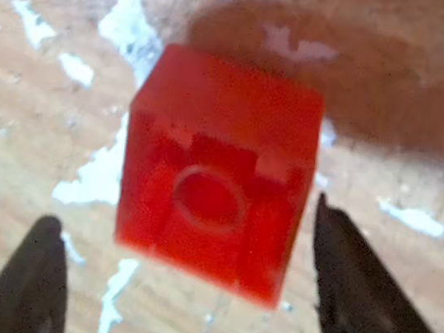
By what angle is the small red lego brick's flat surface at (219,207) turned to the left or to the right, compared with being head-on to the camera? Left by 14 degrees.
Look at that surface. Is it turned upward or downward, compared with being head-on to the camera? Down.
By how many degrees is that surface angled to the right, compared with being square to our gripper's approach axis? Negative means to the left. -14
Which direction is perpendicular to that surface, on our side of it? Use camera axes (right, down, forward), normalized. (-0.20, 0.49, -0.85)
